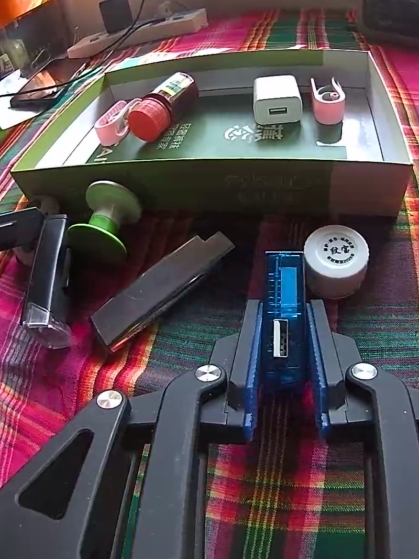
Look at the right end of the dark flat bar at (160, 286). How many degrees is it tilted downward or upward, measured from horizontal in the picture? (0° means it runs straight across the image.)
39° up.

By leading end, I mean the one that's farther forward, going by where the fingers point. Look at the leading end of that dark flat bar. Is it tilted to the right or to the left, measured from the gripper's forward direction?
Right.

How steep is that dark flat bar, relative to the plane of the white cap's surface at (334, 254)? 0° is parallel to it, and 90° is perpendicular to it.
1°.

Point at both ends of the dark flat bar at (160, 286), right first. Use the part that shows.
(225, 234) and (96, 338)

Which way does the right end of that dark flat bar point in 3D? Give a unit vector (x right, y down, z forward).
[0.76, -0.63, 0.16]

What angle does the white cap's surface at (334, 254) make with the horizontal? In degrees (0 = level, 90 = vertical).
1°.

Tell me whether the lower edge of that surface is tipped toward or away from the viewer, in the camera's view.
Toward.

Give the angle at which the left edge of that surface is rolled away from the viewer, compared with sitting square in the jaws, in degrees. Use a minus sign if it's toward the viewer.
4

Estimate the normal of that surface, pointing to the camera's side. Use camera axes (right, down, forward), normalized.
[-0.24, -0.48, -0.84]

